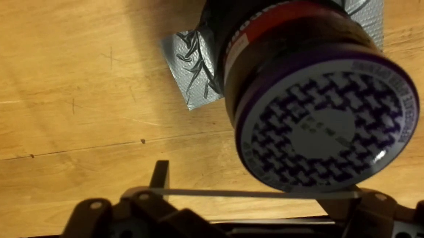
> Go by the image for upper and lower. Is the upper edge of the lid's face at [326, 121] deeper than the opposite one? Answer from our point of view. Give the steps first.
Normal (right, down, forward): x=-0.02, y=0.54, z=-0.84
Result: no
